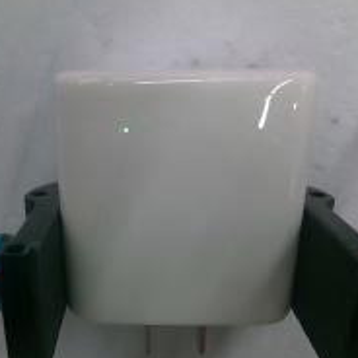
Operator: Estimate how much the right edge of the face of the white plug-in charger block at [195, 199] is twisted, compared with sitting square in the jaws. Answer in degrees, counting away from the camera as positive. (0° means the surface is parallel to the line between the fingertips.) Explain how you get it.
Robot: Normal (right, down, forward): x=0.05, y=0.23, z=-0.97
Line between the fingertips: x=1.00, y=0.00, z=0.10
Result: -2
